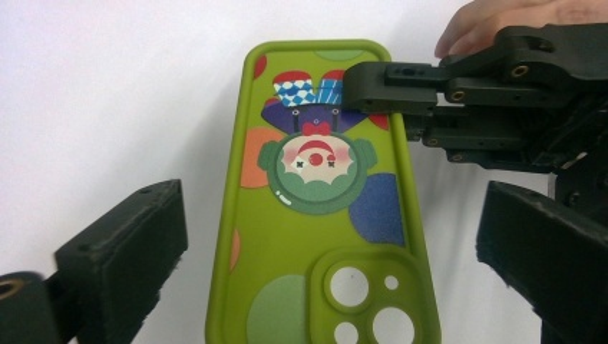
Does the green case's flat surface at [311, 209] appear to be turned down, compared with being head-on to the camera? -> nope
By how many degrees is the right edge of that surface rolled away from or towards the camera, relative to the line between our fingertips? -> towards the camera by 2 deg
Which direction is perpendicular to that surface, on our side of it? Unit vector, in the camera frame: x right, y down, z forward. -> (-0.03, -0.44, -0.90)
